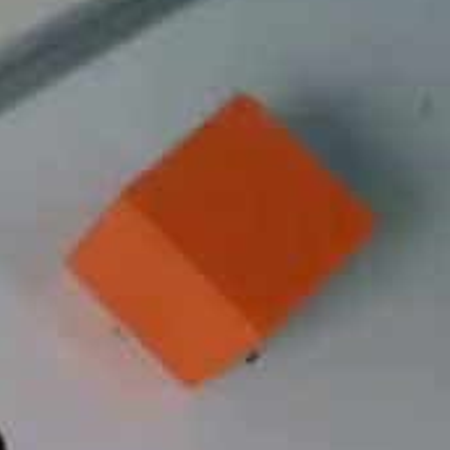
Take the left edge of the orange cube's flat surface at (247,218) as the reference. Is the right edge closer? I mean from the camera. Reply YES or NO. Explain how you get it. Normal (right, down, forward): (0.32, -0.36, -0.88)
Result: NO
